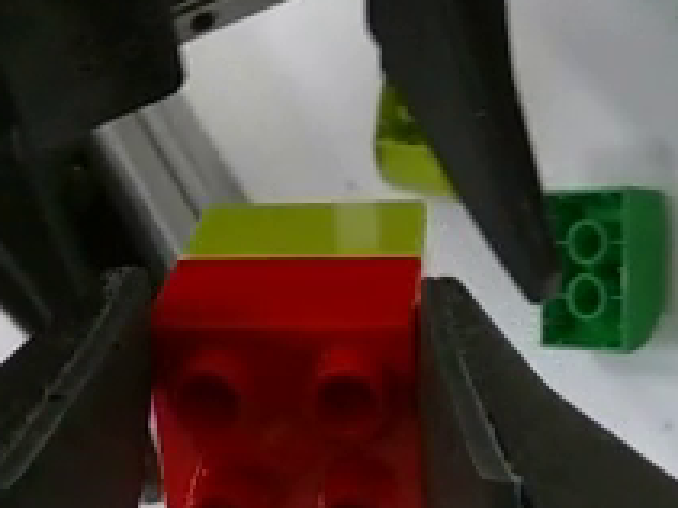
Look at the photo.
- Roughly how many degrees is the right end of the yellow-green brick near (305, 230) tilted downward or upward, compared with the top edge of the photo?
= 0°
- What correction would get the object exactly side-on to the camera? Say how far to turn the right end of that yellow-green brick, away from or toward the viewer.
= turn it 3° away from the viewer
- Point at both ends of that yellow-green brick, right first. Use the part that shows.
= (426, 230) and (184, 230)
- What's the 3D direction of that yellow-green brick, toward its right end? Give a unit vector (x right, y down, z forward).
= x=1.00, y=0.00, z=-0.02
